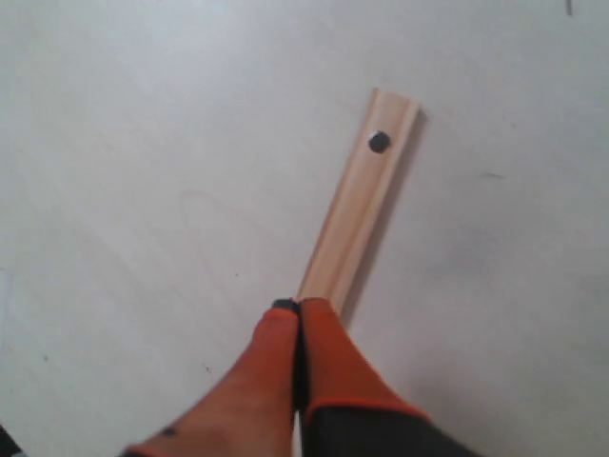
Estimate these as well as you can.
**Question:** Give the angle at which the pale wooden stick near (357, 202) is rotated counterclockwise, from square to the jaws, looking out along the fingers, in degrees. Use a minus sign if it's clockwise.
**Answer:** -18

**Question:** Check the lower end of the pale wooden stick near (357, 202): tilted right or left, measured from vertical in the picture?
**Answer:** left

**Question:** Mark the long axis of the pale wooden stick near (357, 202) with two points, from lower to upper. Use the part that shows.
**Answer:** (320, 308) and (396, 94)

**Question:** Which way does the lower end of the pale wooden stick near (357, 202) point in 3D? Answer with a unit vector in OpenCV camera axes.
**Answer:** x=-0.32, y=0.94, z=0.16

